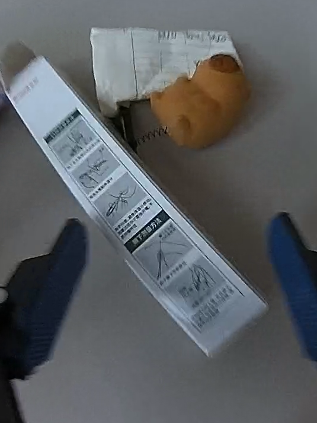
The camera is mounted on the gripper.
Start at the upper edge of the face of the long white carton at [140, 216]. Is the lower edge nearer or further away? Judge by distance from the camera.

Nearer

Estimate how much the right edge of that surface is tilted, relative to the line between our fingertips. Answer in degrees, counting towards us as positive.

8

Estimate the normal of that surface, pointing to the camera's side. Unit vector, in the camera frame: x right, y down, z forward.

x=-0.17, y=-0.24, z=-0.96

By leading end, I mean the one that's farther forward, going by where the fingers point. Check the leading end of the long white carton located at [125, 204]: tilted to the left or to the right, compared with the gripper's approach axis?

To the left

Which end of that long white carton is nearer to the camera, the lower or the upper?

The lower end

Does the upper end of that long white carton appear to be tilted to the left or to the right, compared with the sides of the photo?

To the left

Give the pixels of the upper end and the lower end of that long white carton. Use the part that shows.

[23, 67] and [238, 333]

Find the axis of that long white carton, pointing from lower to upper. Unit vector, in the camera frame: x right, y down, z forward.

x=-0.62, y=-0.73, z=0.29

